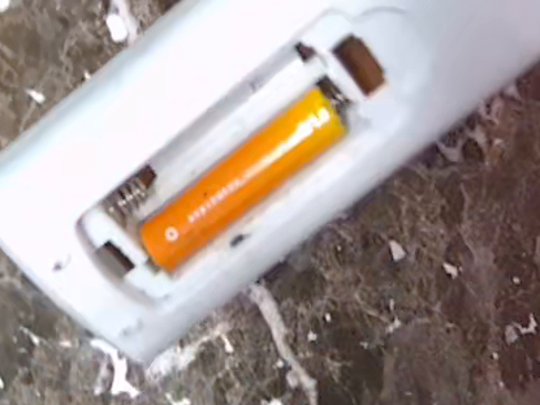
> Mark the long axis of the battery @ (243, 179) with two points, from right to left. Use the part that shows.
(337, 106) and (147, 253)
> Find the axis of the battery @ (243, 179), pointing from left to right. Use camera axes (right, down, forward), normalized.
(0.80, -0.57, -0.16)
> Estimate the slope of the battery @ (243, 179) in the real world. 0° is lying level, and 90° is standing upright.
22°
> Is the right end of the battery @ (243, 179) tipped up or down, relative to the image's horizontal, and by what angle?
up by 38°
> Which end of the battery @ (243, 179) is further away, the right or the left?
left
